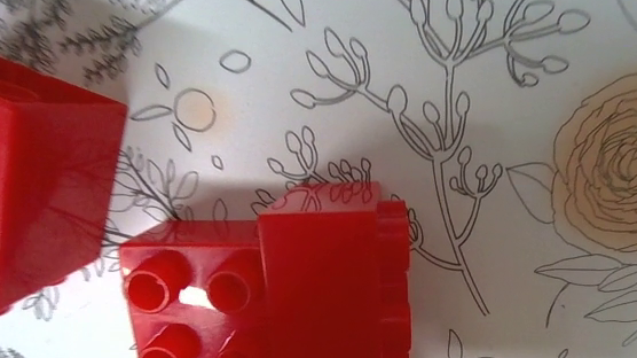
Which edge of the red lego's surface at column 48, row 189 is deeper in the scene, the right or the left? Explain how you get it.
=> Normal (right, down, forward): (0.95, 0.31, -0.11)
Result: right
